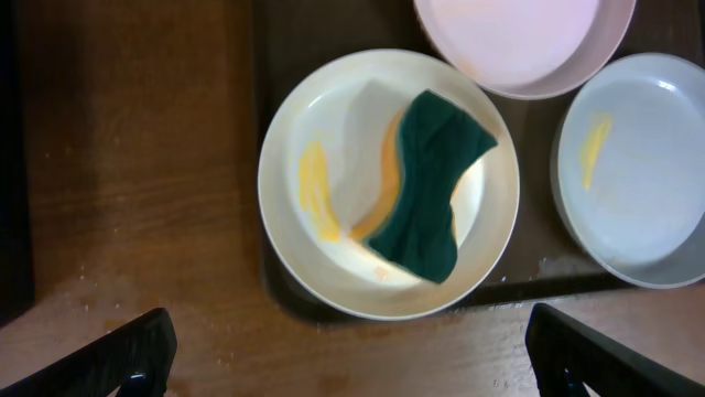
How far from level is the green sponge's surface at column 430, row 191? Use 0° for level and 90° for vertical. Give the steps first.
Normal (right, down, forward): (0.03, -0.08, -1.00)
Up: (0.15, -0.05, -0.99)
Result: 7°.

